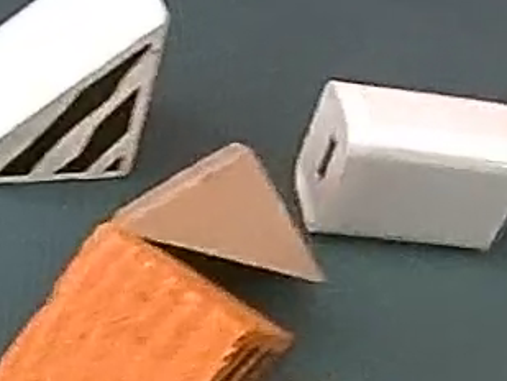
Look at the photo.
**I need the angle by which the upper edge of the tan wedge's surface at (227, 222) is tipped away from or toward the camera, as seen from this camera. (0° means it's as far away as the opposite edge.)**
4° toward

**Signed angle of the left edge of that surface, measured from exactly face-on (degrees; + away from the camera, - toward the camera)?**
-6

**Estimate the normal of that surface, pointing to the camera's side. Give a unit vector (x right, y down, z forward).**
x=0.14, y=0.04, z=-0.99

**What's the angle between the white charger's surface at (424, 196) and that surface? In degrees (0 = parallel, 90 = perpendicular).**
42°

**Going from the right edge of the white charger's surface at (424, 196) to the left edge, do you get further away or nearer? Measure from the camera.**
Nearer

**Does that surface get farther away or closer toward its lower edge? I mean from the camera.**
Farther away

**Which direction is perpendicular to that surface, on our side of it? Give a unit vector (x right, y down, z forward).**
x=0.11, y=0.70, z=-0.71

